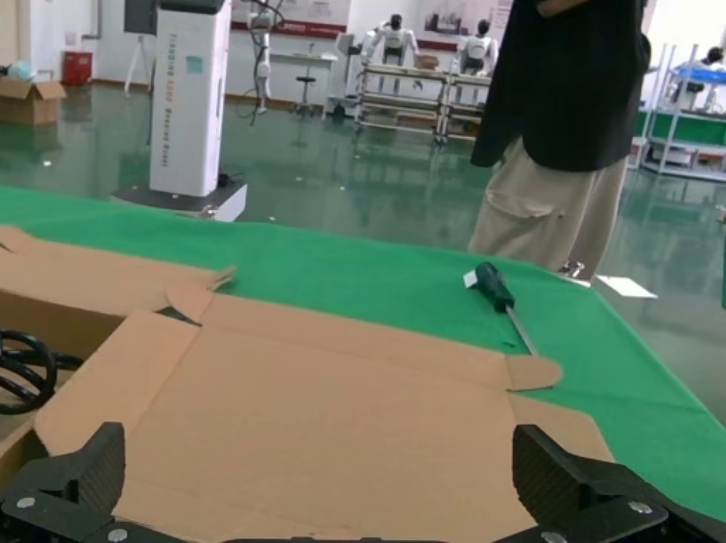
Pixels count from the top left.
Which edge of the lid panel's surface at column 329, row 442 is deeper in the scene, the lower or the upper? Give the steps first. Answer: Normal (right, down, forward): x=0.20, y=-0.89, z=-0.41
Result: upper
